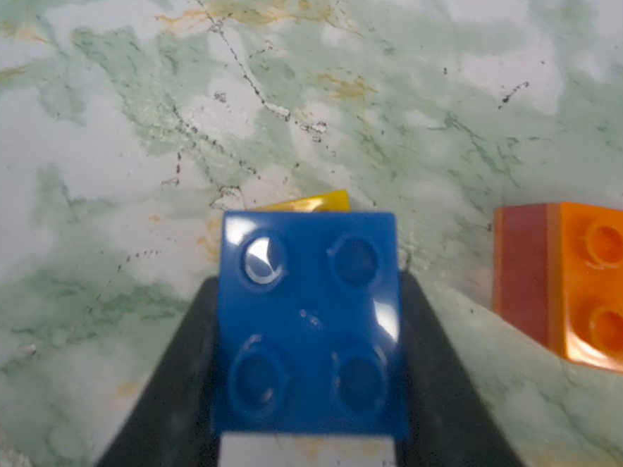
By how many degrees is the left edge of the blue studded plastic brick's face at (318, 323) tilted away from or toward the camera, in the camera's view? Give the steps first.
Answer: Normal (right, down, forward): [-0.02, 0.05, -1.00]
Result: 0°
